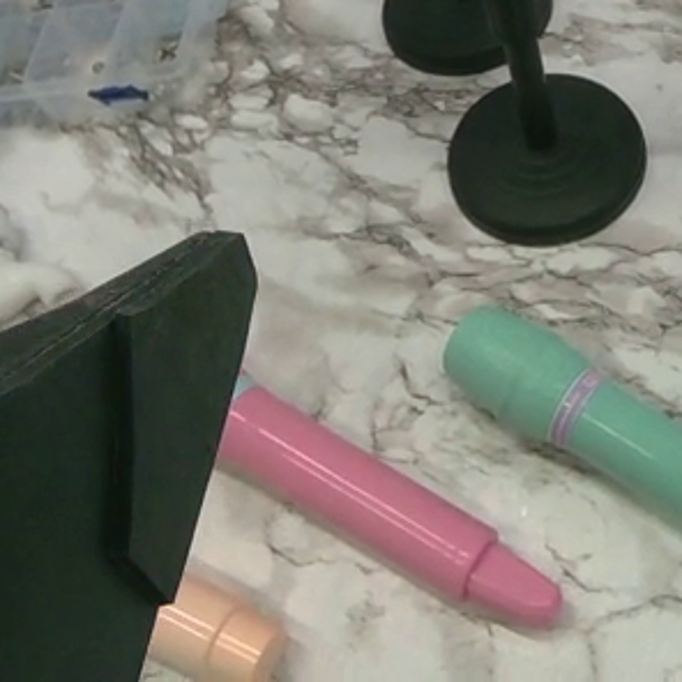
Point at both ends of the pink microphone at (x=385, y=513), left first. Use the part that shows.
(x=217, y=409) and (x=557, y=618)
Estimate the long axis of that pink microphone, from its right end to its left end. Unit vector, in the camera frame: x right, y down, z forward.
(-0.79, -0.44, 0.43)
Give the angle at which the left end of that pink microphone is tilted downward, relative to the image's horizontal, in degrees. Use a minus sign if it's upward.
-32
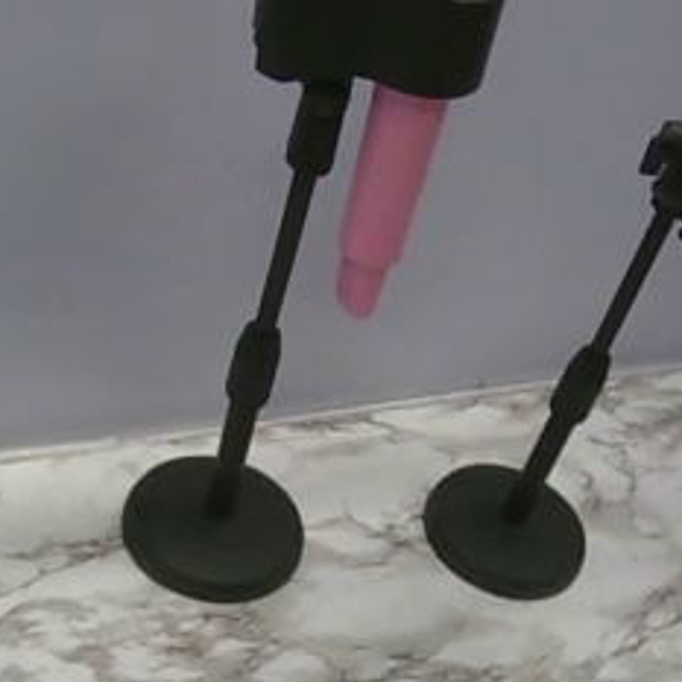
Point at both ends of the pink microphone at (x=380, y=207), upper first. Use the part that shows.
(x=411, y=91) and (x=352, y=315)
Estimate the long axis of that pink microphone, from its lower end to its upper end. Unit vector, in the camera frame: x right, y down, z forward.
(0.20, -0.75, -0.62)
